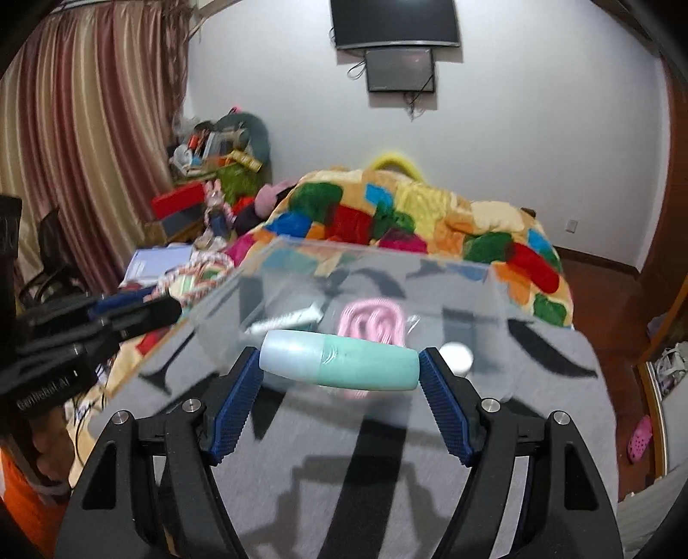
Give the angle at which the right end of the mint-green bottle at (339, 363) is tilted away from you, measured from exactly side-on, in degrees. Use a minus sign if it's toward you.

1

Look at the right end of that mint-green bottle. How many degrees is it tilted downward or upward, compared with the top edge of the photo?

Down by 7 degrees.

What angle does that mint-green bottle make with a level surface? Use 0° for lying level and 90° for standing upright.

9 degrees.

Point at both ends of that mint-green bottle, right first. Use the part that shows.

(420, 371) and (260, 351)

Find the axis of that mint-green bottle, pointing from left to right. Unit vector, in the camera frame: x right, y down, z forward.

x=0.99, y=0.13, z=-0.01

